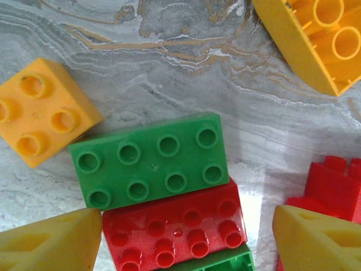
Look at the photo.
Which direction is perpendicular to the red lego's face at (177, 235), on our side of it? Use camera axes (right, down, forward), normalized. [0.09, 0.16, -0.98]
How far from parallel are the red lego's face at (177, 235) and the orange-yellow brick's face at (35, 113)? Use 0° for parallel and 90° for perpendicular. 2 degrees
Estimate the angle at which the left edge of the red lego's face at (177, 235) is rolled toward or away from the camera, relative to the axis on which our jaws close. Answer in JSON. {"direction": "toward", "degrees": 7}
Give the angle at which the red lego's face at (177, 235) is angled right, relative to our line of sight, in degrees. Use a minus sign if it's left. 5
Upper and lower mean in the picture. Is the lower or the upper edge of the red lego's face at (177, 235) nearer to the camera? upper
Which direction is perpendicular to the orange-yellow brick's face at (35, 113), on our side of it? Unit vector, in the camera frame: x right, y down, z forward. [0.12, 0.17, -0.98]
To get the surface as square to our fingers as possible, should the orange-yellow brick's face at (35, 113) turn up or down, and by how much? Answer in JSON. {"turn": "down", "degrees": 15}
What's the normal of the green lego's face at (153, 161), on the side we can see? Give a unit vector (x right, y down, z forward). [0.11, 0.19, -0.98]
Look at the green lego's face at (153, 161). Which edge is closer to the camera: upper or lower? upper
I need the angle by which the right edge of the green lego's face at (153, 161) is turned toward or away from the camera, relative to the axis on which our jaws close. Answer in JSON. {"direction": "away", "degrees": 8}
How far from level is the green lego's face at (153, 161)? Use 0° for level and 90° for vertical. 1 degree
